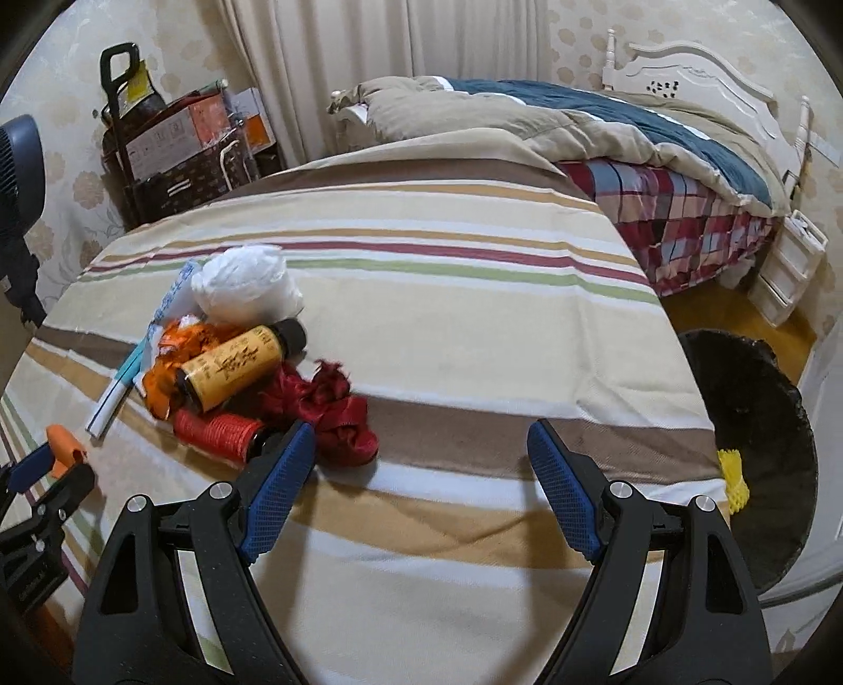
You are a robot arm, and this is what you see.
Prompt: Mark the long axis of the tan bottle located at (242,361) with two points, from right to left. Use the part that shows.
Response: (303,328) and (183,396)

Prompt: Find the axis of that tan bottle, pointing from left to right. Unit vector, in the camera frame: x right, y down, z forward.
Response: x=0.45, y=-0.39, z=0.80

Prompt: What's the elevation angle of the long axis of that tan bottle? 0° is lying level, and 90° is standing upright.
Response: 23°

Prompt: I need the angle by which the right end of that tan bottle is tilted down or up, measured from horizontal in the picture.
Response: up by 30°

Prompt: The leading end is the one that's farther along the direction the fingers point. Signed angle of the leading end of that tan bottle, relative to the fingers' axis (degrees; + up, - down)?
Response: 11

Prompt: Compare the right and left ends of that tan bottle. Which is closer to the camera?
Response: the left end

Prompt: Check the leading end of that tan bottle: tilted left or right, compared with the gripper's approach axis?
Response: right

